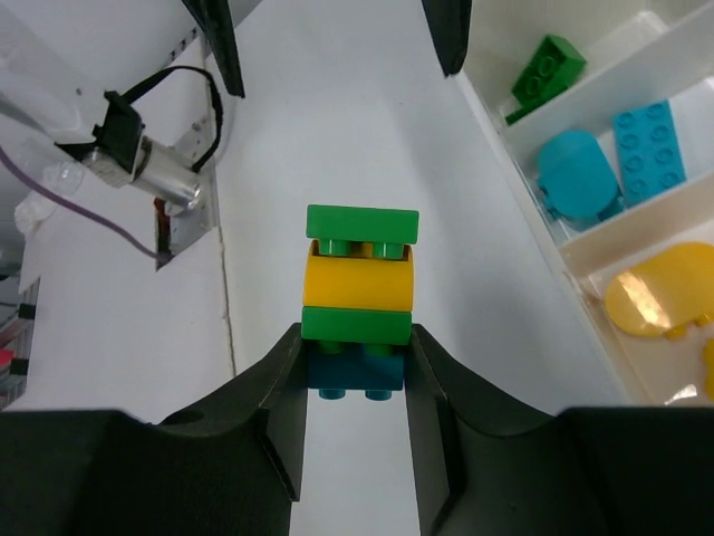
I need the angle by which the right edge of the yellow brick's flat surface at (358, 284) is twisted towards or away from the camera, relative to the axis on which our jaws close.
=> 1° away
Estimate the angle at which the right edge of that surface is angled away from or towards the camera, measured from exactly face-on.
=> 0°
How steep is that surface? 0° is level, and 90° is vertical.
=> 38°
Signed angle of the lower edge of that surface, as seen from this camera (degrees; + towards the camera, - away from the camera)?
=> 4
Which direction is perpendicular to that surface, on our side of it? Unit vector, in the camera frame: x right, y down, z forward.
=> (0.00, -0.10, -0.99)
